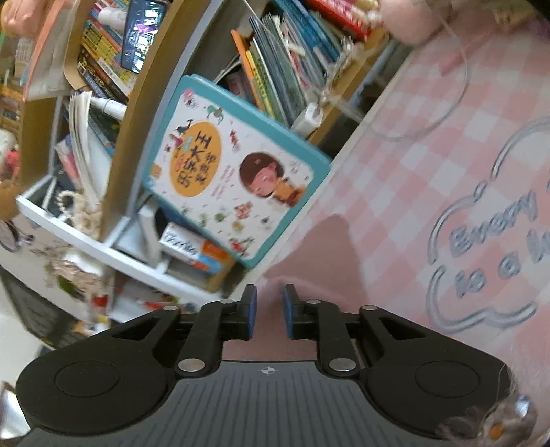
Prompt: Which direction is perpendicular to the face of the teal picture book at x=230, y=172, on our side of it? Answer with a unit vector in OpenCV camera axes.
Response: x=-0.27, y=0.41, z=-0.87

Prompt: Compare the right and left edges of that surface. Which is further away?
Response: Left

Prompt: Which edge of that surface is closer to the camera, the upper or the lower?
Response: Upper

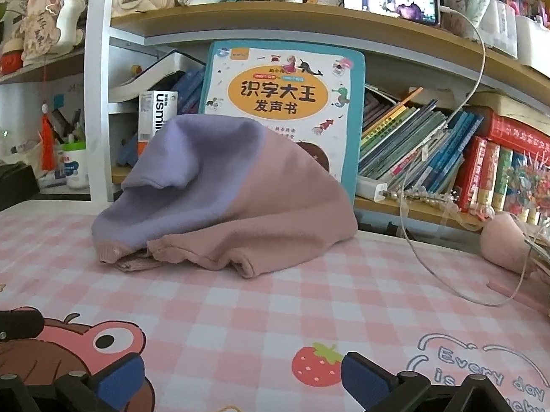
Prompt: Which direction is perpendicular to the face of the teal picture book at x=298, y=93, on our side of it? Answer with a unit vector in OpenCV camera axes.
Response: x=-0.10, y=-0.04, z=-0.99

